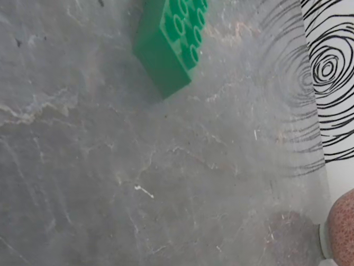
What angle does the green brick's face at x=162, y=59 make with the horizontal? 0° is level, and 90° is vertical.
89°
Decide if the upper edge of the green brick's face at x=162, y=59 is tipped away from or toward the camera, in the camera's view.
toward the camera
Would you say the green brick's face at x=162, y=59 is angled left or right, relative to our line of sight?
left
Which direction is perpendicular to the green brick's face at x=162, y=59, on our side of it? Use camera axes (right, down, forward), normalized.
x=-0.15, y=0.62, z=-0.77
